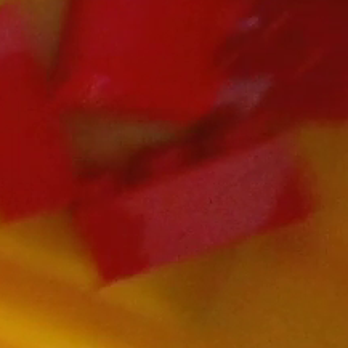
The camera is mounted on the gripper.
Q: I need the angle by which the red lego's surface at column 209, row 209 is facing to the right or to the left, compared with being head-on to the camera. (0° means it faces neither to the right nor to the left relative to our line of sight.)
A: 16 degrees to the right
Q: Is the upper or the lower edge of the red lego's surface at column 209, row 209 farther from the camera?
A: the lower edge
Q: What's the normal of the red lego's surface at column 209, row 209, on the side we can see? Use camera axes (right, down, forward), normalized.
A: (0.23, 0.14, -0.96)
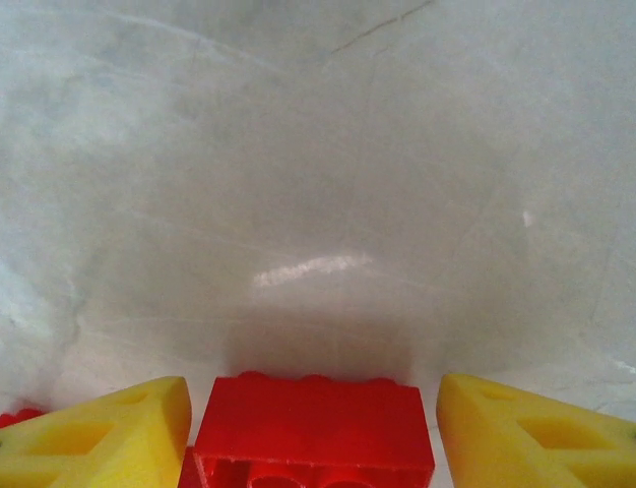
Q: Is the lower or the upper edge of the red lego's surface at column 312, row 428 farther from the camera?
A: the upper edge
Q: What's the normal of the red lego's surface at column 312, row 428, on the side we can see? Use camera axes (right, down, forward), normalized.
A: (0.02, -0.83, -0.56)
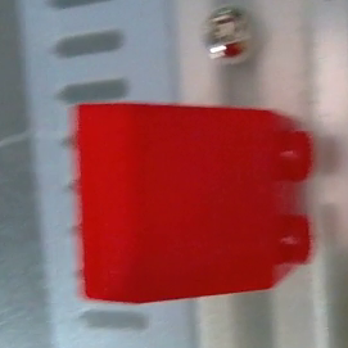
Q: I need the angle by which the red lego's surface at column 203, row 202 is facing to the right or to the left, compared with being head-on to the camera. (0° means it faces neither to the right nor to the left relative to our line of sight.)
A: 22 degrees to the right
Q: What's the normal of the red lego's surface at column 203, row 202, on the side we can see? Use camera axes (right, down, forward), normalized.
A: (0.32, -0.02, -0.95)
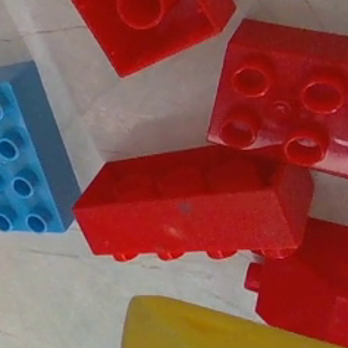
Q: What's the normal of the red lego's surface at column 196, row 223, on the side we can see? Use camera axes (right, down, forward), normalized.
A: (-0.29, 0.50, -0.81)
